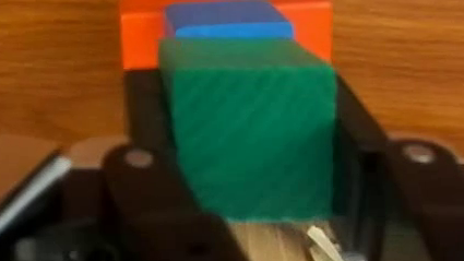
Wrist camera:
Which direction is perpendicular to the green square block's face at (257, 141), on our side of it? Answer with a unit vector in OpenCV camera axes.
x=0.10, y=0.18, z=-0.98
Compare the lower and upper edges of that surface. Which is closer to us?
the upper edge
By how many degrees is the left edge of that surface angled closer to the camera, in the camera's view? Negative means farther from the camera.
7
